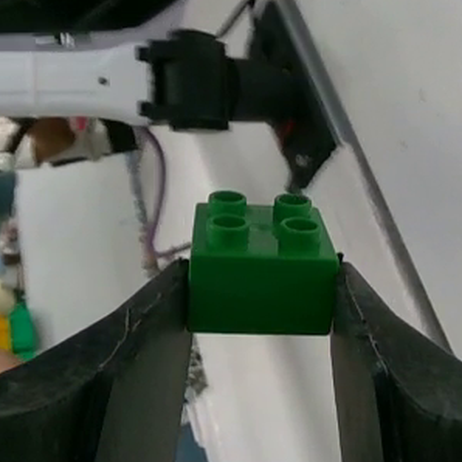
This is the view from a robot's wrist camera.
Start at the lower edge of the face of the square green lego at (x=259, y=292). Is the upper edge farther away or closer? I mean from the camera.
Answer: closer
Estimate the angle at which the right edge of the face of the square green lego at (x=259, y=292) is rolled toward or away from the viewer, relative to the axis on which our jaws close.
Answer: away from the viewer by 3 degrees
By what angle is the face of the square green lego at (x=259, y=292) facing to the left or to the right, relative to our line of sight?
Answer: 0 degrees
